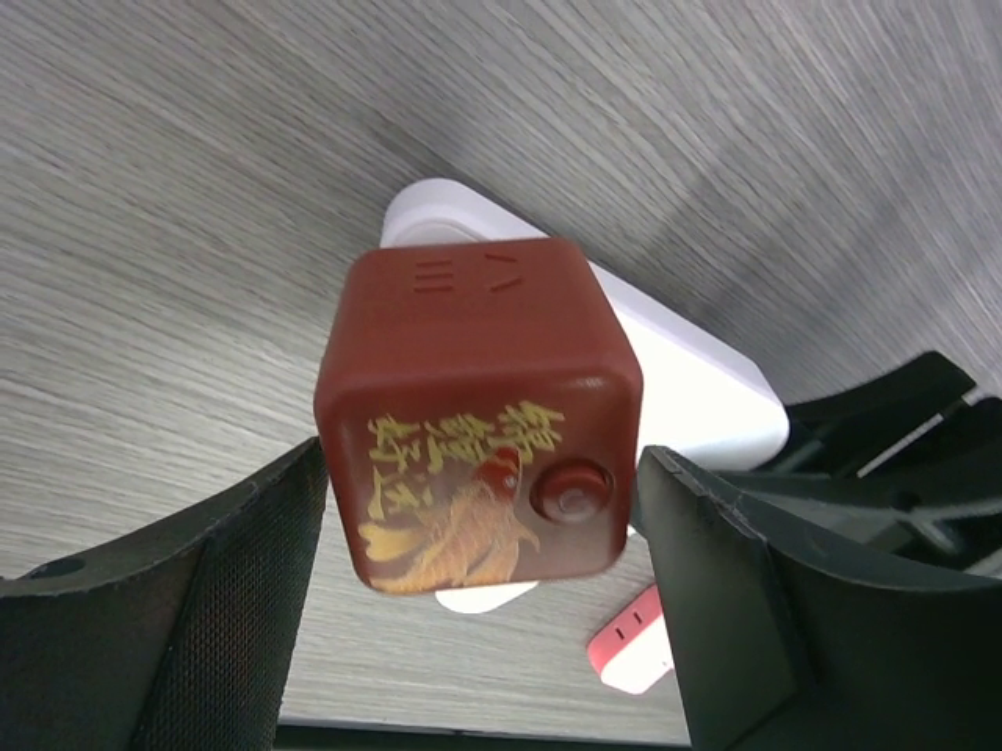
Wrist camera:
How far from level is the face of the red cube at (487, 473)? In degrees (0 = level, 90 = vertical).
15 degrees
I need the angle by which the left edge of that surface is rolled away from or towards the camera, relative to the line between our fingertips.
6 degrees towards the camera
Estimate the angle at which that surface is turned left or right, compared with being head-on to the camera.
7 degrees right
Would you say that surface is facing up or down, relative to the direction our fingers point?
up
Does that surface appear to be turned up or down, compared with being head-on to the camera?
down
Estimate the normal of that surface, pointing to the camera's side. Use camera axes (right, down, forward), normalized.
x=0.12, y=0.46, z=-0.88
